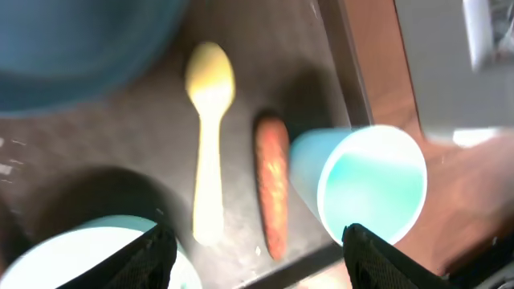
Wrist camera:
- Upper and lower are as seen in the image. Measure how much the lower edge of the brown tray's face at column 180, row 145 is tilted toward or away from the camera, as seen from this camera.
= away by 9 degrees
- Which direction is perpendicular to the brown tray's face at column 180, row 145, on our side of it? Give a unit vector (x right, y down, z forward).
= x=0.23, y=0.14, z=-0.96
